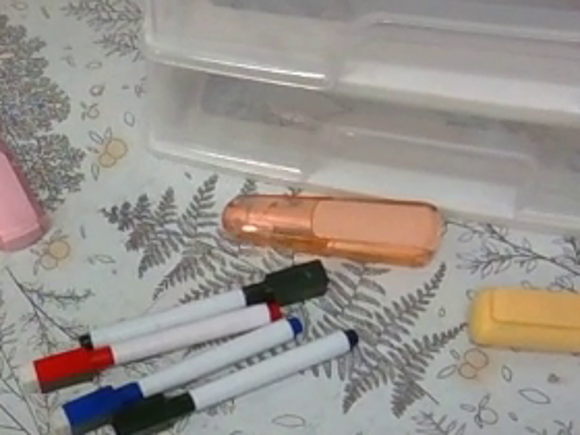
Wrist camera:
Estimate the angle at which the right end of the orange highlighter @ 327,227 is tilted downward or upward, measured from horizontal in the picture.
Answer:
Down by 5 deg.
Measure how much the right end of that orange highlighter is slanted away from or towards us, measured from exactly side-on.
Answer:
Away by 3 deg.
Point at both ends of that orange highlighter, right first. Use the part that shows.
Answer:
441,237 and 222,217
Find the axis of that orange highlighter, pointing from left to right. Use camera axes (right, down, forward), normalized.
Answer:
x=0.99, y=0.13, z=0.02
